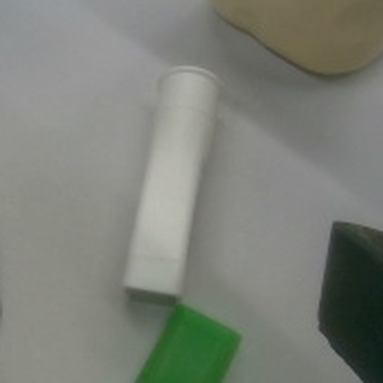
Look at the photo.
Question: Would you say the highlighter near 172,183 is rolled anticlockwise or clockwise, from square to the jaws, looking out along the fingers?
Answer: Clockwise.

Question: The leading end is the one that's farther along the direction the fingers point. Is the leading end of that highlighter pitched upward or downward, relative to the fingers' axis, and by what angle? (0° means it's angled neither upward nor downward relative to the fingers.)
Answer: Upward by 50°.

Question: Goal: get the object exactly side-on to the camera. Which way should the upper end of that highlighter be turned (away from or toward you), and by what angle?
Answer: Turn it toward me by 28°.

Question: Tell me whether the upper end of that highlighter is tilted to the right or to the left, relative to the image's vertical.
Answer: To the right.

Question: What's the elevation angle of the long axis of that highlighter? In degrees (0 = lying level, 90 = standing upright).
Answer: 2°.

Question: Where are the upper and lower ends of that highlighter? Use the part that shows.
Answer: 198,67 and 147,295

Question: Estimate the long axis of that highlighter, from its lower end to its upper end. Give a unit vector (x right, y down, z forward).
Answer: [0.18, -0.88, 0.44]

